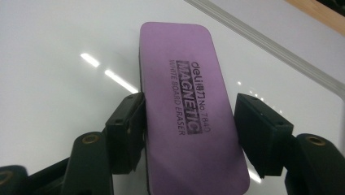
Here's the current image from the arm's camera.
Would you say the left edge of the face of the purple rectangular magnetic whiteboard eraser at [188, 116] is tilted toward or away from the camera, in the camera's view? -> toward the camera
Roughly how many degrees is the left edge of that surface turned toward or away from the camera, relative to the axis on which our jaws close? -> toward the camera by 8°
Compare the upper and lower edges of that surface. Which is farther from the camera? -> the upper edge
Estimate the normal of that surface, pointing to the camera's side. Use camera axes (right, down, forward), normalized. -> x=0.14, y=-0.39, z=-0.91
